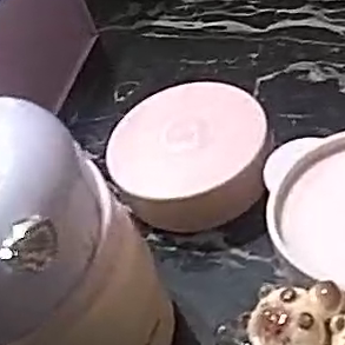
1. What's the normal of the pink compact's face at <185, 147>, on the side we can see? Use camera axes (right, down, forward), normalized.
(-0.27, -0.63, -0.72)
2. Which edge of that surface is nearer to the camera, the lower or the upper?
The lower edge
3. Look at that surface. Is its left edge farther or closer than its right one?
Farther
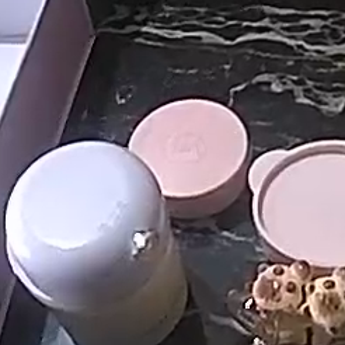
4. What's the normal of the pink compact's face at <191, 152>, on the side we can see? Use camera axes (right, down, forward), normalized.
(-0.17, -0.56, -0.81)
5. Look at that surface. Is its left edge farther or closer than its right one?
Farther
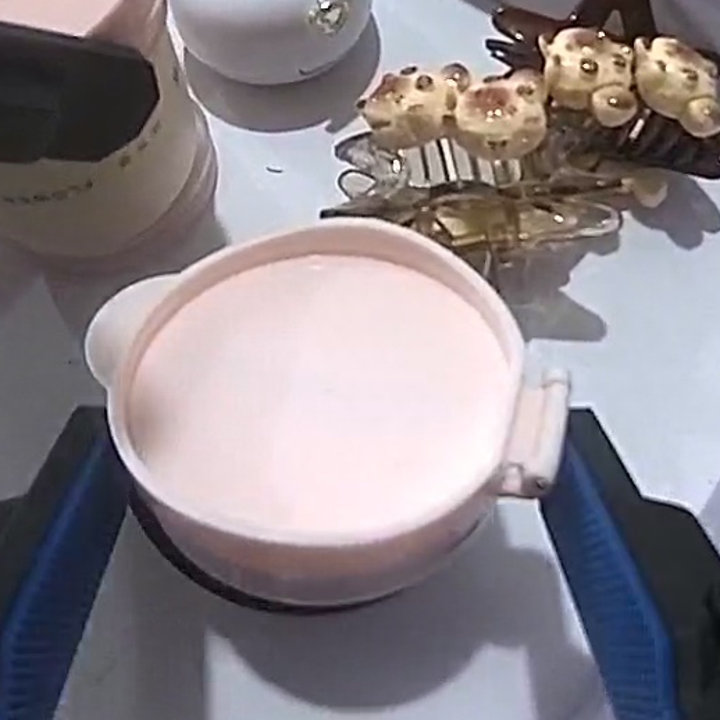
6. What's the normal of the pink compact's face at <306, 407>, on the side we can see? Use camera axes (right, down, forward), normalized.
(-0.06, -0.52, -0.85)
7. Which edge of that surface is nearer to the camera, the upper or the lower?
The lower edge
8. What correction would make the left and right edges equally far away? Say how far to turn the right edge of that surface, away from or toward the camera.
Turn it 7 degrees away from the camera
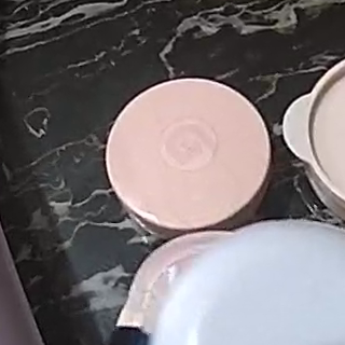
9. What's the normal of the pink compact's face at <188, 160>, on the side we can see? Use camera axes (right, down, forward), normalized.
(-0.11, -0.38, -0.92)
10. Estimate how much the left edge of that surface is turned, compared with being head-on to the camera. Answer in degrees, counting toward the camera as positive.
-5
